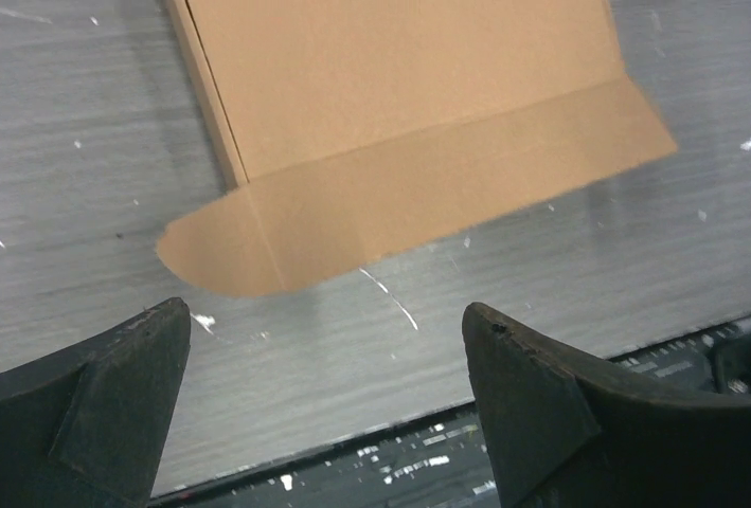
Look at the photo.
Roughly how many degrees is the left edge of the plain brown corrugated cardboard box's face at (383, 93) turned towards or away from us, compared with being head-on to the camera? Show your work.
Normal (right, down, forward): (0.35, -0.01, -0.94)
Result: towards us by 22 deg
